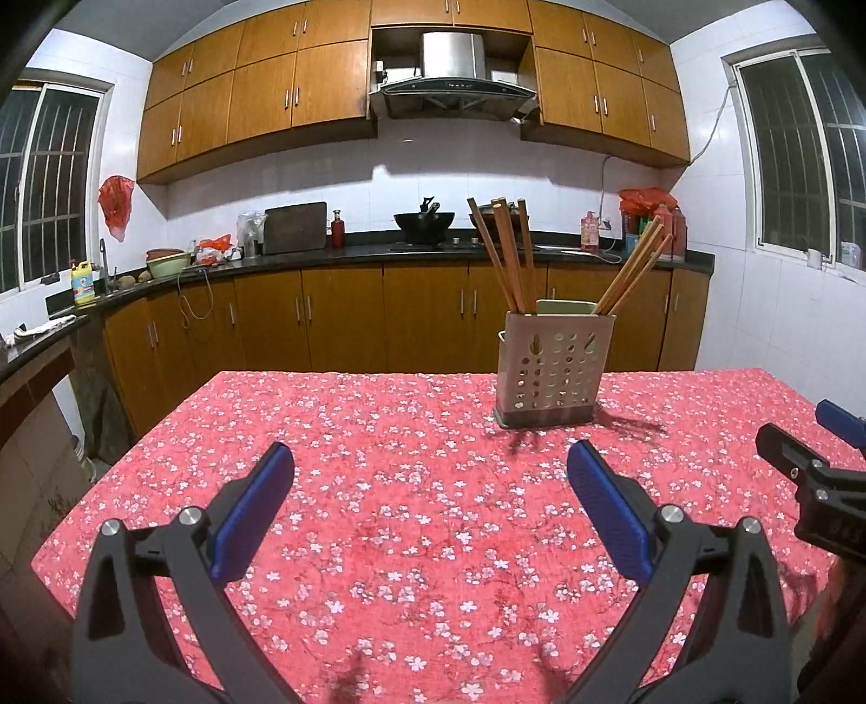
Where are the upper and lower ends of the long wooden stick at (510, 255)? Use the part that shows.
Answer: (498, 198) and (521, 312)
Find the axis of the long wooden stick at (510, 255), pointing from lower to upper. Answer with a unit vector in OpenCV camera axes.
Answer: [-0.29, -0.72, -0.63]
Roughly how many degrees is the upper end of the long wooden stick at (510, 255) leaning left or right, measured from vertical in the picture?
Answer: 11° left.
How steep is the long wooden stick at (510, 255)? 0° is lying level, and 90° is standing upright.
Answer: 63°.
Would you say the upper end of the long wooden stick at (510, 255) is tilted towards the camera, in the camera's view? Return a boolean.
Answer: True
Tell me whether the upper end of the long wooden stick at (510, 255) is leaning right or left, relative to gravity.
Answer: Left.
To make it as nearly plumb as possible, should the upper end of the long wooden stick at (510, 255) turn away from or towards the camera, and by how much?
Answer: Turn it 25° away from the camera.
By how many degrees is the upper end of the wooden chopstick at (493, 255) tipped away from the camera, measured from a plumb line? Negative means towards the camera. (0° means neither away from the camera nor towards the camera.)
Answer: -11
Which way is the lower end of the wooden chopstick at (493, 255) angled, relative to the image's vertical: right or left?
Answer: Right.
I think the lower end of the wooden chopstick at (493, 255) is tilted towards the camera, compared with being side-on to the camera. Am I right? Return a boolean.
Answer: False
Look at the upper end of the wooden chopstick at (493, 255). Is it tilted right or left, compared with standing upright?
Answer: Left.
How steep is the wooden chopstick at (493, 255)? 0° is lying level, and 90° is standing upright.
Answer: 66°.
